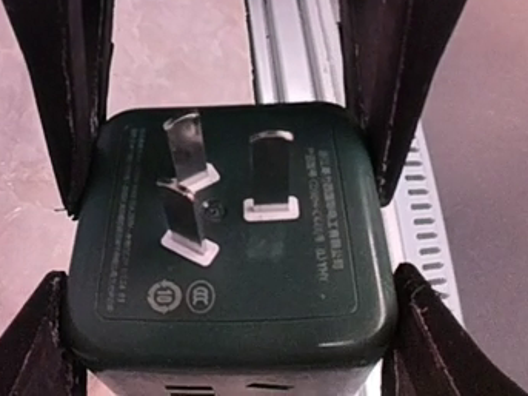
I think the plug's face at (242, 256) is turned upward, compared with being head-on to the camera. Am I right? Yes
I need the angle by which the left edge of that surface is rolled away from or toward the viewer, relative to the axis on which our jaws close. Away from the viewer by 3°
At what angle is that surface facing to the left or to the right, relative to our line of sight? To the left by 2°
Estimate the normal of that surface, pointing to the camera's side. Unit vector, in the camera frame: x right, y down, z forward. [0.00, -0.47, -0.88]
